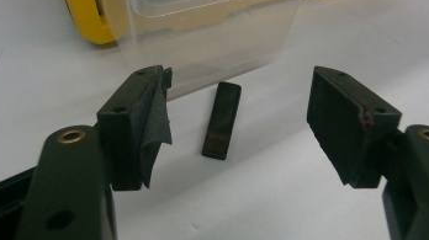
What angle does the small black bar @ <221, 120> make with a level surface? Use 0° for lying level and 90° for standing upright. 3°
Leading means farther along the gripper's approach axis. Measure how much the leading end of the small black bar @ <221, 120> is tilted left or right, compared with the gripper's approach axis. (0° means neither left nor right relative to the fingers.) 14° right
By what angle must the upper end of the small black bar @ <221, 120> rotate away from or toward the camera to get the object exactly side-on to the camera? Turn it 34° toward the camera
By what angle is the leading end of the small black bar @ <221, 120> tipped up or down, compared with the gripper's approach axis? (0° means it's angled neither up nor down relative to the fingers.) 35° up
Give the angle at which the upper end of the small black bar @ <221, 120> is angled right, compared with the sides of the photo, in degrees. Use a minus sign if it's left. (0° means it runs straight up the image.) 14
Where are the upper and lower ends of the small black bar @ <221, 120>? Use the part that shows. <231, 83> and <212, 158>
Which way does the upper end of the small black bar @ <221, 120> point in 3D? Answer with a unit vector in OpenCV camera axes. [0.22, -0.81, 0.54]
